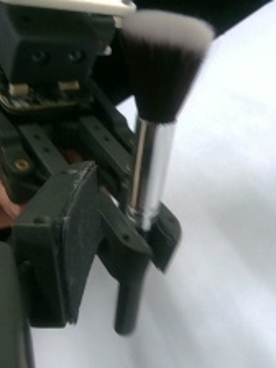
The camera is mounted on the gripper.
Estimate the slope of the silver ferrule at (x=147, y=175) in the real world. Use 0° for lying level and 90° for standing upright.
54°.
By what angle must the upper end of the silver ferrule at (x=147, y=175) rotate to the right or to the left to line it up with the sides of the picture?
Turn it 7° left.
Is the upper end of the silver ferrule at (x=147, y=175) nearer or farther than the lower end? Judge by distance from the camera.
Nearer.
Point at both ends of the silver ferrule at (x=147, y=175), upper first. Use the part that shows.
(x=155, y=119) and (x=140, y=229)
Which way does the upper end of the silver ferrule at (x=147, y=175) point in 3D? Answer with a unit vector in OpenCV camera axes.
(0.10, -0.86, -0.51)
